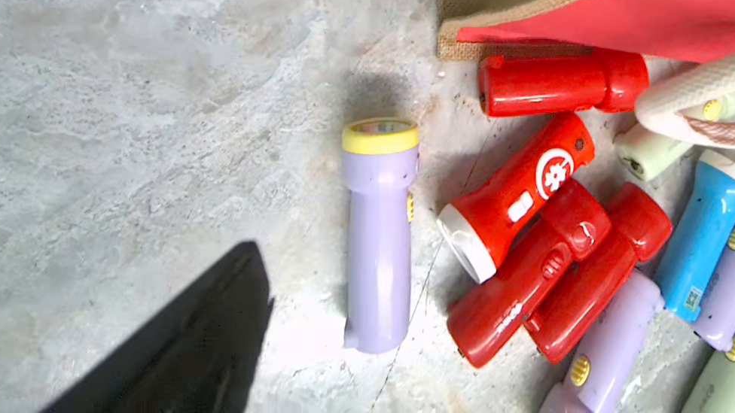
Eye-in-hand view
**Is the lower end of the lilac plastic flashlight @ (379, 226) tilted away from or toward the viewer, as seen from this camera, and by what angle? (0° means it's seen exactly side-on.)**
Away by 29°.

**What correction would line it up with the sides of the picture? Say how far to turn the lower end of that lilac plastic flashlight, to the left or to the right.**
Turn it right by 1°.

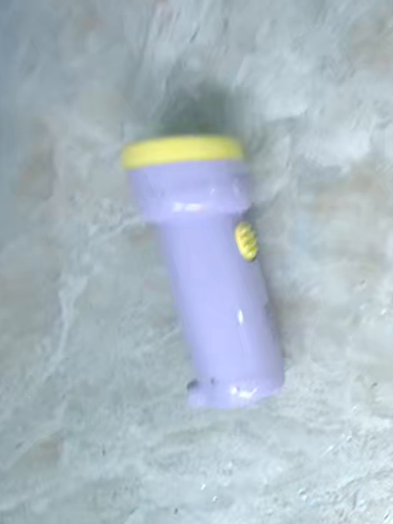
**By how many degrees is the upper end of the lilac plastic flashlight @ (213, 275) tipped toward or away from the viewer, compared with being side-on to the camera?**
Toward by 4°.

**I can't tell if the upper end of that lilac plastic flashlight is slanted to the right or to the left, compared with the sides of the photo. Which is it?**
Left.

